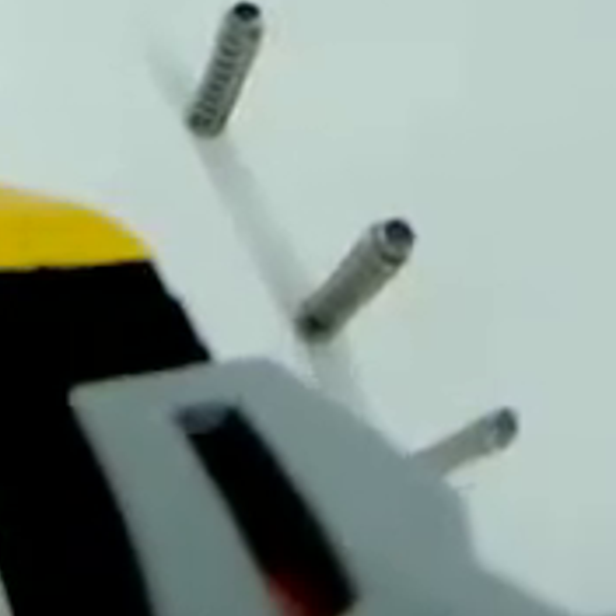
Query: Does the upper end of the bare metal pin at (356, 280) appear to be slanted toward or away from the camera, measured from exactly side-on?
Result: Toward the camera
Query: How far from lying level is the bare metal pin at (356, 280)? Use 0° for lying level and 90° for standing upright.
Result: 88°
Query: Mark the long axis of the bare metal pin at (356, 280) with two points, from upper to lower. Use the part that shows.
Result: (405, 222) and (304, 335)
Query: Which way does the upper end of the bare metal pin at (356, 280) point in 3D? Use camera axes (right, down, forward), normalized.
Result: (0.37, -0.42, -0.83)
